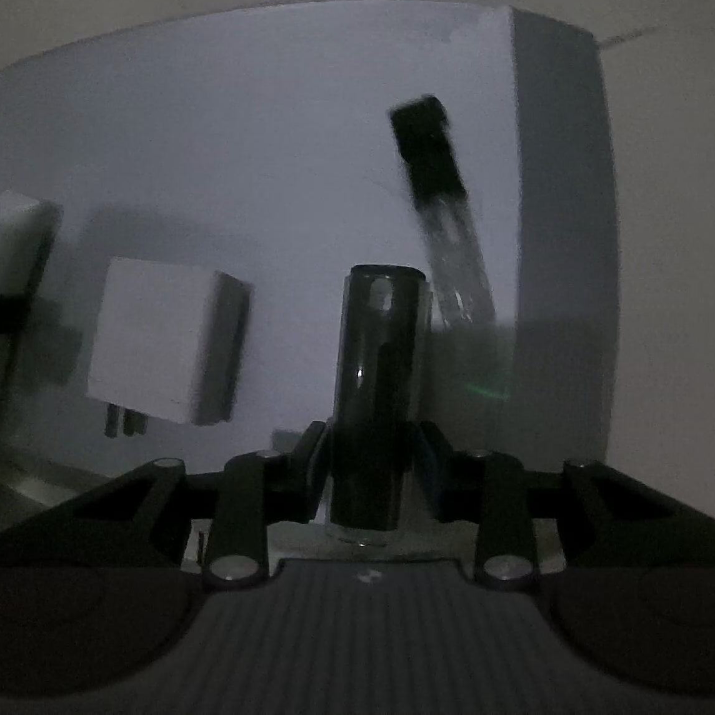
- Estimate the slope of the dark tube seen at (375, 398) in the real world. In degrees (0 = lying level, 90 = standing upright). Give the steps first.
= Ends: upper (391, 265); lower (359, 530)
Axis, lower to upper (right, down, forward): x=0.12, y=-0.99, z=0.01
Up: x=-0.12, y=0.00, z=-0.99
Result: 1°
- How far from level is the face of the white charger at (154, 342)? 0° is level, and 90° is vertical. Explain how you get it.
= Normal (right, down, forward): x=-0.12, y=-0.03, z=-0.99
Up: x=-0.12, y=0.00, z=-0.99
Result: 1°
